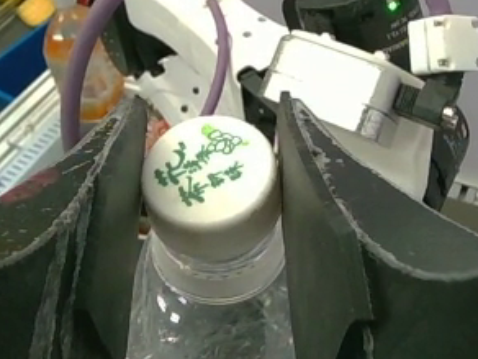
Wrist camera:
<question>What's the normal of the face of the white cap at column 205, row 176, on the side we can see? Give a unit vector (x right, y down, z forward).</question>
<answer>[-0.04, -0.53, -0.85]</answer>
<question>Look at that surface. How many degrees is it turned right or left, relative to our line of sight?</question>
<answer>6° left</answer>
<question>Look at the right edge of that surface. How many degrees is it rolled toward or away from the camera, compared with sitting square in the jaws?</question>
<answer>4° toward the camera</answer>
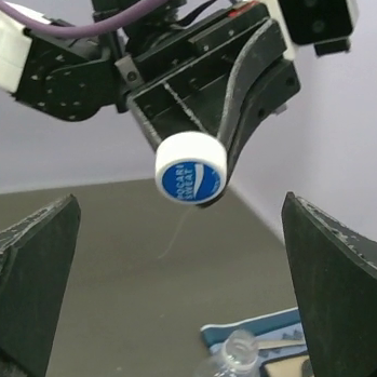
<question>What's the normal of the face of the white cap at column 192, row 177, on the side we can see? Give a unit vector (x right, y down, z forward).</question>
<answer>[0.08, 0.76, -0.65]</answer>
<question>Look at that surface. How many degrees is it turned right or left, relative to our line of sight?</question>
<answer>7° right</answer>
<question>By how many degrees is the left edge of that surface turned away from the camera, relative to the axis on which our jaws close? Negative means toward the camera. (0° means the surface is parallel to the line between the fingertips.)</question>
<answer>-4</answer>
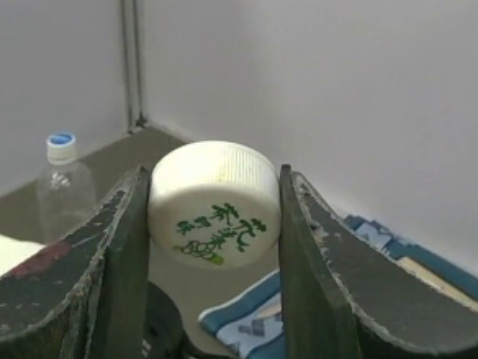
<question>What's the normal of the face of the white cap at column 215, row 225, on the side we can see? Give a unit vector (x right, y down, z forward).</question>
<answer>[0.01, 0.70, -0.72]</answer>
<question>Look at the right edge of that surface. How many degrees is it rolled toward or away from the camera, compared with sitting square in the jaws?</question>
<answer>0°</answer>
